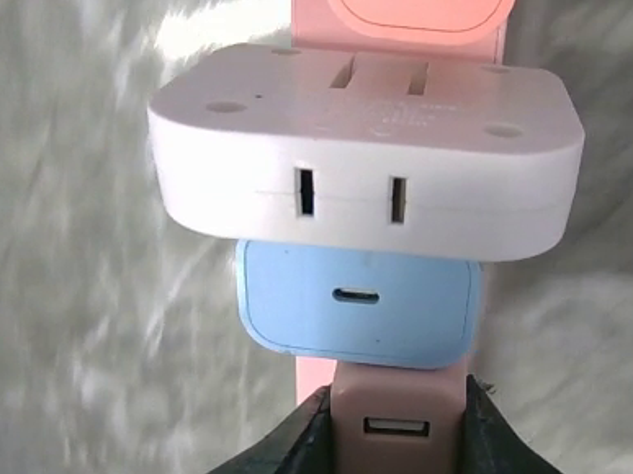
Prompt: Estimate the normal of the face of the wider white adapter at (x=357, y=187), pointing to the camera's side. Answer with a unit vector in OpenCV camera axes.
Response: (-0.20, 0.43, -0.88)

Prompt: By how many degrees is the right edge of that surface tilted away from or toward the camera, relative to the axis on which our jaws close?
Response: 3 deg toward the camera

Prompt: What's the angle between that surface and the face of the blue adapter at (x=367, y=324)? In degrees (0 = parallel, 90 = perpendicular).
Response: 2 deg

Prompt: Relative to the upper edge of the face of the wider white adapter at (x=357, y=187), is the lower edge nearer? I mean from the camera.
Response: no

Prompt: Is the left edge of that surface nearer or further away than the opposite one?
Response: further away

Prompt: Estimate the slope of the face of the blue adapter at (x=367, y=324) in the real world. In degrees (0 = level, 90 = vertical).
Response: 13 deg

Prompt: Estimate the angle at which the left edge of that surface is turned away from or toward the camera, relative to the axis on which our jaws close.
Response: 1 deg away from the camera

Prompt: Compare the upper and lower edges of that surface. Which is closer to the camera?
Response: the upper edge

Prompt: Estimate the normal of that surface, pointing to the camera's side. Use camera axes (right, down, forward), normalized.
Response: (-0.18, 0.41, -0.90)

